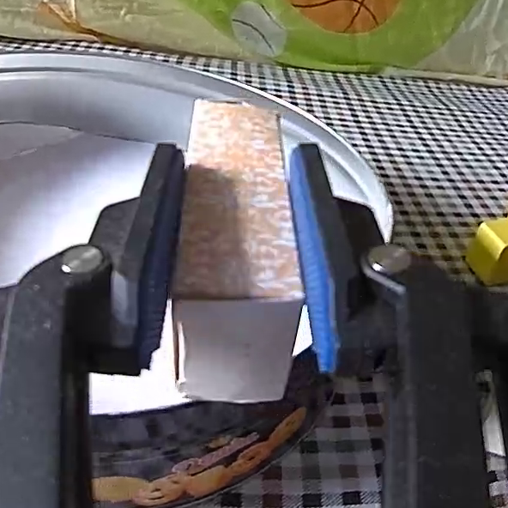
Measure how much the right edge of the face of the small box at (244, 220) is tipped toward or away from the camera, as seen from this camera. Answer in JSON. {"direction": "away", "degrees": 1}
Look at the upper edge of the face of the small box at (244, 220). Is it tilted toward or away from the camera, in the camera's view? away
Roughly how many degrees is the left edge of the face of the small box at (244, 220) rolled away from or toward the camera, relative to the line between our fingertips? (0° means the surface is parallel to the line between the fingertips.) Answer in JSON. {"direction": "away", "degrees": 1}
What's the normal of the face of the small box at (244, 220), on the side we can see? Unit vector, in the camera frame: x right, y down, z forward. [0.02, -0.64, -0.76]
